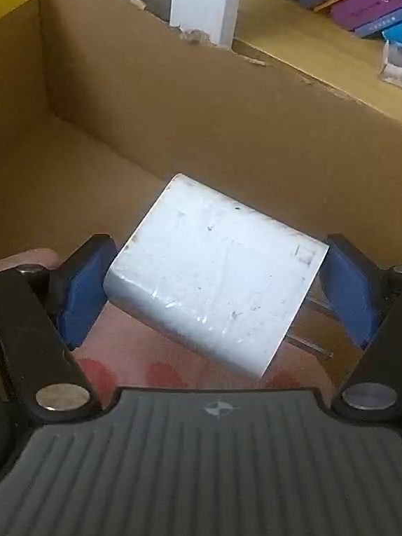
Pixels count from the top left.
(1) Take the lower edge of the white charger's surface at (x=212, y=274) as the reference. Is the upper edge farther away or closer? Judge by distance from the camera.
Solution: farther away
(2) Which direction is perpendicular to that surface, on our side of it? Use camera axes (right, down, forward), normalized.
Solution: [0.00, -0.36, -0.93]
